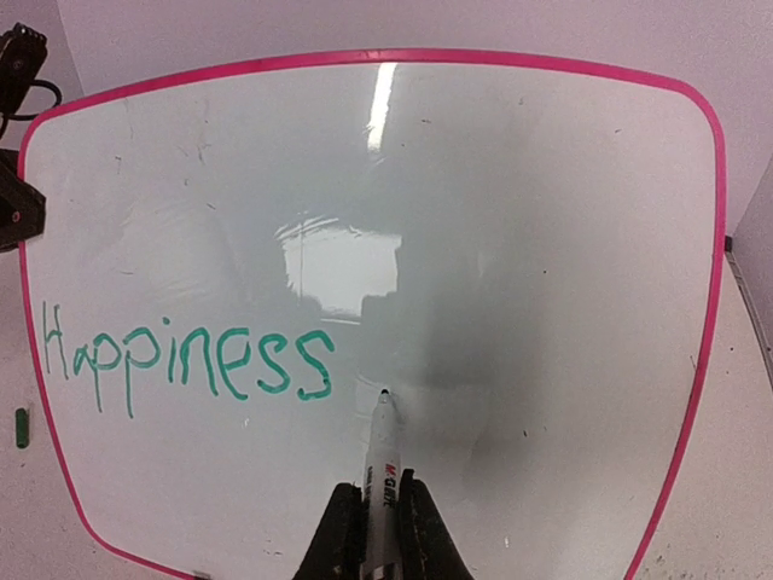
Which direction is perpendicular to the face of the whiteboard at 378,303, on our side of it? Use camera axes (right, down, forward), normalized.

[-0.09, 0.16, -0.98]

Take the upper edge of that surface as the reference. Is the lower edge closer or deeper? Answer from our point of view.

Deeper.

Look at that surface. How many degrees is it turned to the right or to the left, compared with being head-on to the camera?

6° left.

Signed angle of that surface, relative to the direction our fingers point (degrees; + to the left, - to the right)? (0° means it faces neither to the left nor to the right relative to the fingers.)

7

